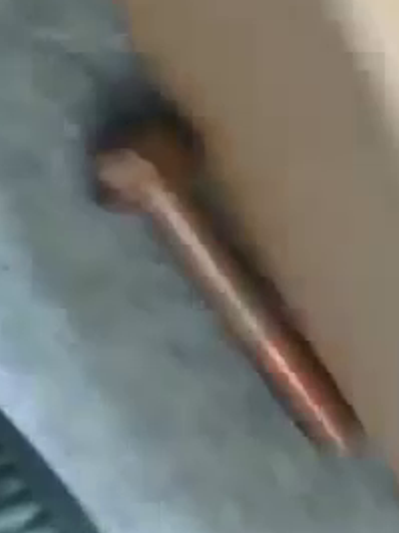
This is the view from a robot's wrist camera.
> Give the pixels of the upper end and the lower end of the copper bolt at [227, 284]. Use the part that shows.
[120, 137] and [349, 452]
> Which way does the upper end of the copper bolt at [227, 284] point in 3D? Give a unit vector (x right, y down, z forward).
x=-0.49, y=-0.72, z=-0.49
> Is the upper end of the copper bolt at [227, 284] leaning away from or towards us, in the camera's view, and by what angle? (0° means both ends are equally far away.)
towards us by 32°
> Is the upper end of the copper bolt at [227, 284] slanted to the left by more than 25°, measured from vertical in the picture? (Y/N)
Y
